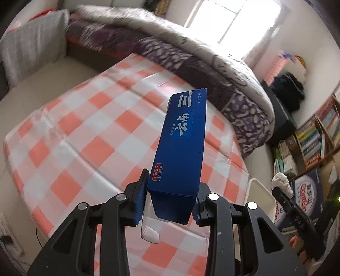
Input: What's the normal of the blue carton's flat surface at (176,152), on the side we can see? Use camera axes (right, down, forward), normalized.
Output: x=-0.28, y=-0.60, z=-0.75
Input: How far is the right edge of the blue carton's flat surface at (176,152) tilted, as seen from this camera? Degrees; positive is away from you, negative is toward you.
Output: -16
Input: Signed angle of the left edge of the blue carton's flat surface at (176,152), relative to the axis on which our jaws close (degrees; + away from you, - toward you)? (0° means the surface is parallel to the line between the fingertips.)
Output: 18
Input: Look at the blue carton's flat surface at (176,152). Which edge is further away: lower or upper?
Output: upper
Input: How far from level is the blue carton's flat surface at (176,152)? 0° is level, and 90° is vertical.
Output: 37 degrees
